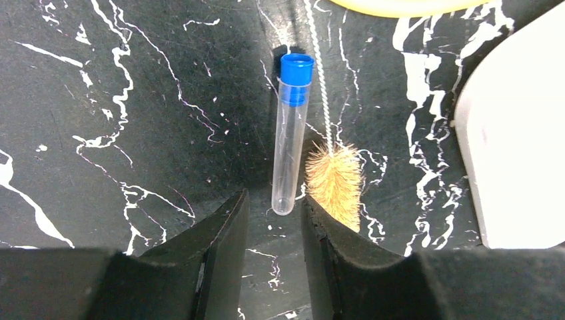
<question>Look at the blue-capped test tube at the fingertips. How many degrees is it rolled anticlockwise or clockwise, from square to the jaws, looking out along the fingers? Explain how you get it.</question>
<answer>Ends: upper column 298, row 53; lower column 281, row 215
Axis, lower to upper (right, down, forward): x=0.07, y=-0.78, z=-0.63
Fingers: x=-0.01, y=-0.76, z=0.65
Result: 3 deg clockwise</answer>
